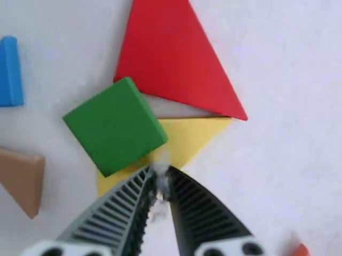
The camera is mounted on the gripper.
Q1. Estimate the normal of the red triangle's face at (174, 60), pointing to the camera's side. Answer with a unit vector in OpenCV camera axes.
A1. [-0.01, 0.18, -0.98]

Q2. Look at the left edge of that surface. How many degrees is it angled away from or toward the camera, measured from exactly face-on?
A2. 0 degrees

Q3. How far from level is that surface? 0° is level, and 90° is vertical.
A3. 2 degrees

